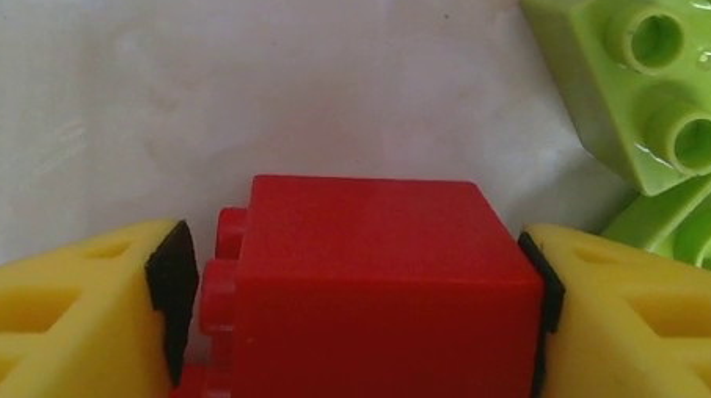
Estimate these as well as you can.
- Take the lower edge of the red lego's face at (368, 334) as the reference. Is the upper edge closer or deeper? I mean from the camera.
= Closer
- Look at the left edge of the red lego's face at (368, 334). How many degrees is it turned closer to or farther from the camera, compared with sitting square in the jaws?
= Closer to the camera by 4 degrees
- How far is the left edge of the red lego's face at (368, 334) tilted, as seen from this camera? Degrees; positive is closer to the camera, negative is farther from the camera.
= 6
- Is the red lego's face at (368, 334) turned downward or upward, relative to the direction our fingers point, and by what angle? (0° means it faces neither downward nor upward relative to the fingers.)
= Upward by 21 degrees
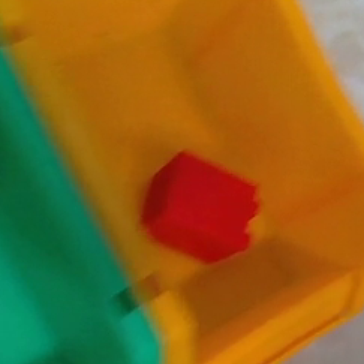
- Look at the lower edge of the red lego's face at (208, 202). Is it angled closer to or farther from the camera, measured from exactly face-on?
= Closer to the camera
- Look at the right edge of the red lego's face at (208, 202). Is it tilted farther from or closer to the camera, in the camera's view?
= Farther from the camera
